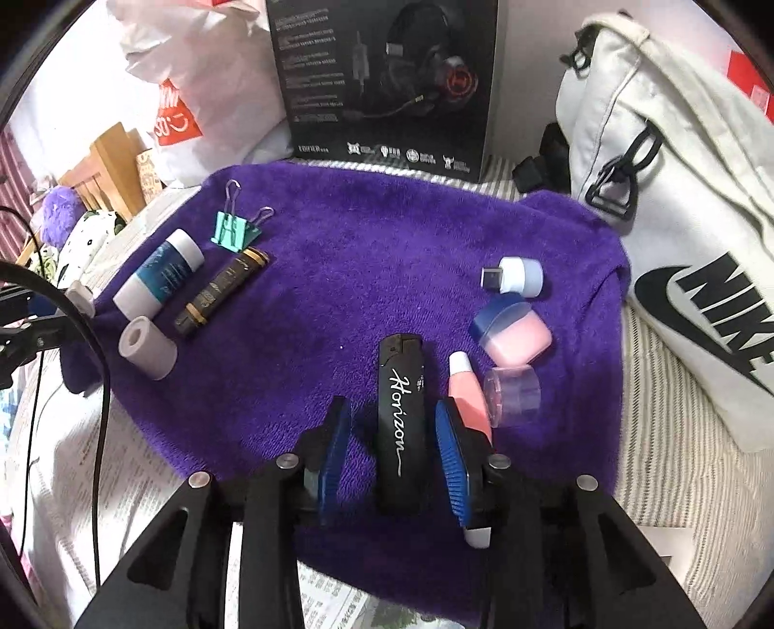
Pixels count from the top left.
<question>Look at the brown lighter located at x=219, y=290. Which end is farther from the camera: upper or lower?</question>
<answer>the upper end</answer>
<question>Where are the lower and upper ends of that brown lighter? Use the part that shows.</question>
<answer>x=179, y=334 and x=263, y=248</answer>
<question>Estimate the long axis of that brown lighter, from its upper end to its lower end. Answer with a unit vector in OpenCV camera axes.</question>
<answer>(-0.55, 0.70, -0.46)</answer>
